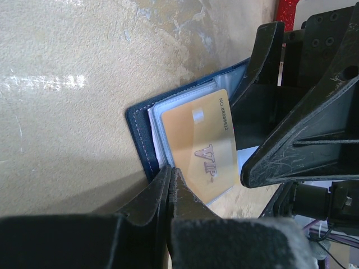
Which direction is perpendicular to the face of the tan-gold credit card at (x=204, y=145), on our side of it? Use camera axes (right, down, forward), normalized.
(0.50, 0.22, -0.84)

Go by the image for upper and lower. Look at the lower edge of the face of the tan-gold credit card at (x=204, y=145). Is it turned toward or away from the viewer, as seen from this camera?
away from the viewer

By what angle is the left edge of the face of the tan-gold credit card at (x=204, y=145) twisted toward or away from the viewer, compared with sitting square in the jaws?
30° toward the viewer

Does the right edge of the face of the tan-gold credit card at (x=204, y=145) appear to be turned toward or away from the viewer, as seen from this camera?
away from the viewer

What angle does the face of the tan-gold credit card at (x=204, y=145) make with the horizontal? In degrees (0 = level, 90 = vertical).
22°

